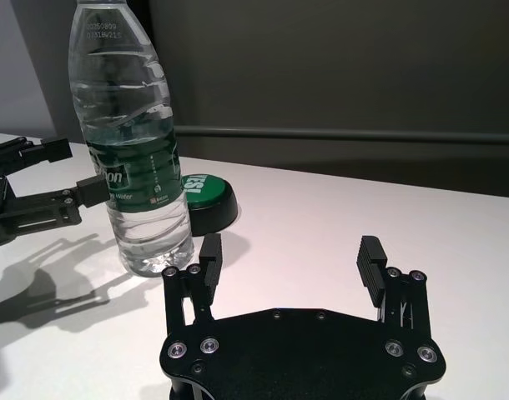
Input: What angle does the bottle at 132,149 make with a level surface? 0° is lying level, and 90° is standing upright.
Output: 88°.
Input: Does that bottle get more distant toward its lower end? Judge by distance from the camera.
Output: Yes.
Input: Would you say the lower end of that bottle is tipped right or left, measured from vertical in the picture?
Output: Right.
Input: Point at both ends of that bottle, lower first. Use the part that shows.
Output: 163,273 and 96,0
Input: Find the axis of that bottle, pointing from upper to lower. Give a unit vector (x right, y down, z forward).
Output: (0.05, 0.88, 0.47)
